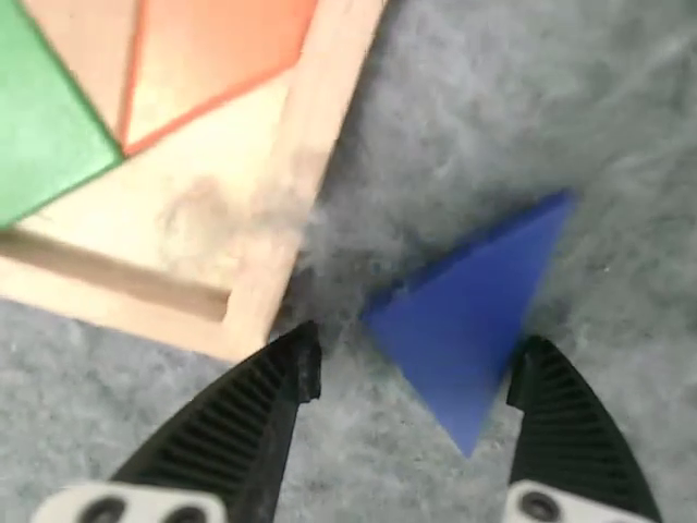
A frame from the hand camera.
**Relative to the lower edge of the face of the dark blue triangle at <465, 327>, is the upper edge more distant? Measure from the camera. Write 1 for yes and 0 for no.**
0

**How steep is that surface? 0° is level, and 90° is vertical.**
1°

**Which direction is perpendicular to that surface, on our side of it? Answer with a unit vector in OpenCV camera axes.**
[-0.04, 0.45, -0.89]

